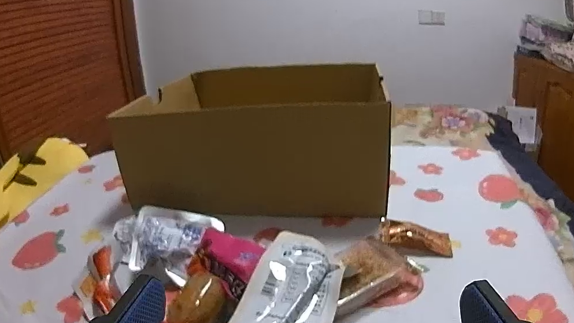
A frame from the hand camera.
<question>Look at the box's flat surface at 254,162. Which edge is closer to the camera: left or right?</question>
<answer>Right.</answer>
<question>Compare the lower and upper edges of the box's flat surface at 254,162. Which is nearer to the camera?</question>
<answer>Upper.</answer>
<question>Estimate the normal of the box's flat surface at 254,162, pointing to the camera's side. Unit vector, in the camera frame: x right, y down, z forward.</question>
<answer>(-0.17, 0.46, -0.87)</answer>
